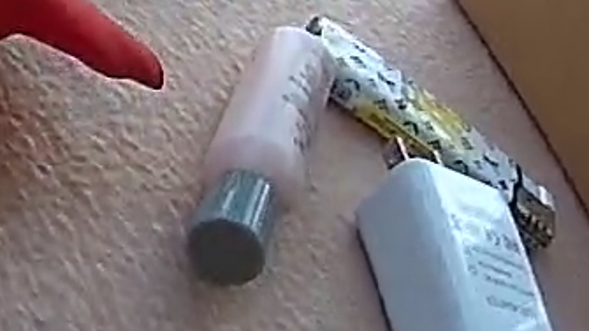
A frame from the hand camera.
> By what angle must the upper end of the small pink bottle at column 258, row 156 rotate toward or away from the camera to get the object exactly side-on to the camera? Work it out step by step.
Ends: upper column 303, row 29; lower column 209, row 282
Axis, lower to upper (right, down, forward): x=0.23, y=-0.62, z=0.75
Result: turn it 49 deg toward the camera
